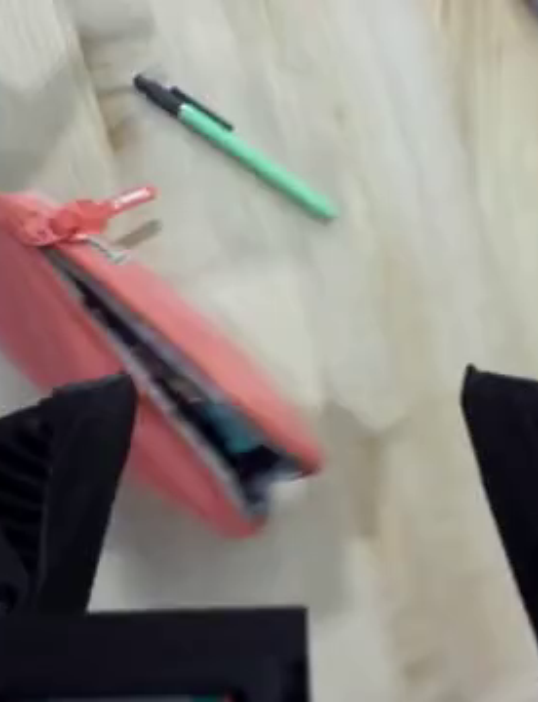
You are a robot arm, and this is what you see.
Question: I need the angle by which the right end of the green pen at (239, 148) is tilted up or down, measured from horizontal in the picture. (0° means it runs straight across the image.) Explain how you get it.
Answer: Ends: right (334, 217); left (136, 74)
Result: Down by 36 degrees.

